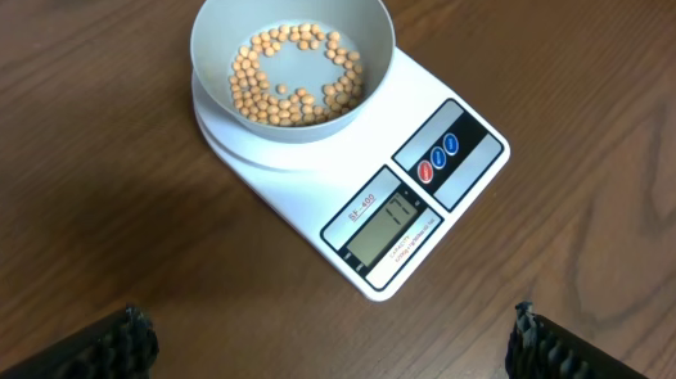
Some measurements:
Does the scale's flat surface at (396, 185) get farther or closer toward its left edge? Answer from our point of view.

Closer.

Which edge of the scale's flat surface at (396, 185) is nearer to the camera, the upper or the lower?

The lower edge.

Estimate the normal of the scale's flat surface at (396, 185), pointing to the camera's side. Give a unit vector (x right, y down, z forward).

[0.12, -0.25, -0.96]

